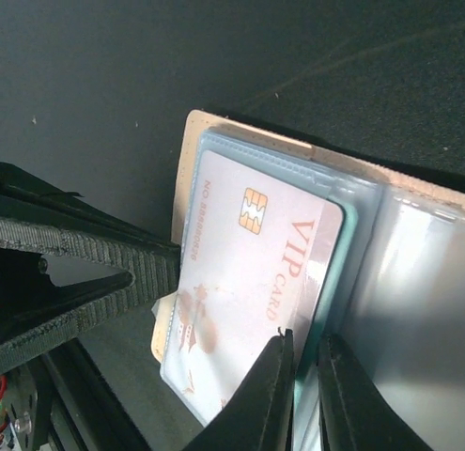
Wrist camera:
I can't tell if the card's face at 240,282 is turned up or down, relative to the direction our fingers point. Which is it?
Up
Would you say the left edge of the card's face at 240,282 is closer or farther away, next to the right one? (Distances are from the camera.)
Farther away
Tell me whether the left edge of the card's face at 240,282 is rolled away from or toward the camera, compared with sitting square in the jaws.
Away
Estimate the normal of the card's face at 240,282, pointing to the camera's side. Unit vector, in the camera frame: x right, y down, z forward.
[-0.74, 0.06, -0.66]
